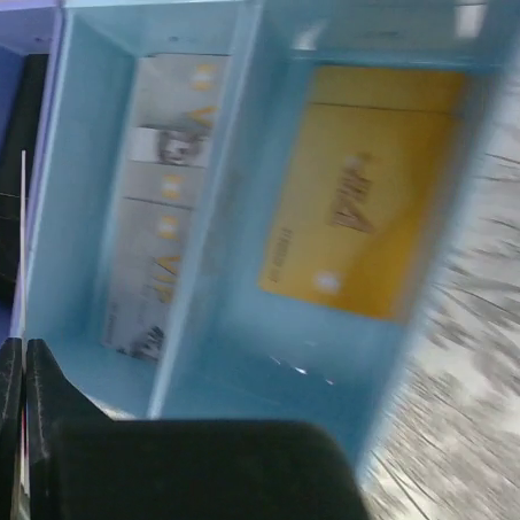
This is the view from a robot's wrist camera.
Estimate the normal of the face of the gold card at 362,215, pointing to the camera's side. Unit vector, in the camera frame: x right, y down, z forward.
(-0.12, 0.07, -0.99)
